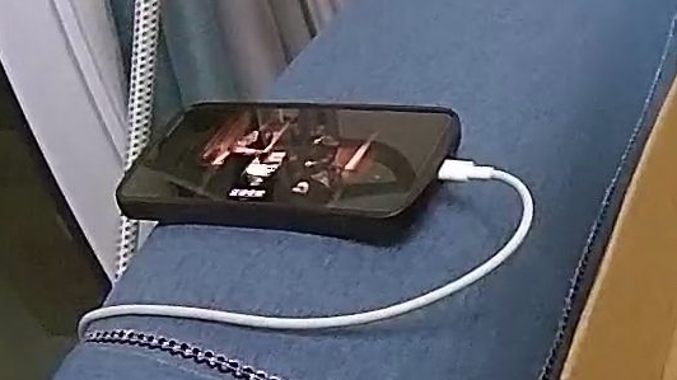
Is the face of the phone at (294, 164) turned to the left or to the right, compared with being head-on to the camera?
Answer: to the left
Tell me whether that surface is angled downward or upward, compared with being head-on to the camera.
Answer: upward
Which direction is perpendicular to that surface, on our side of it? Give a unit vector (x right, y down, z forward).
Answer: (-0.26, -0.77, -0.59)
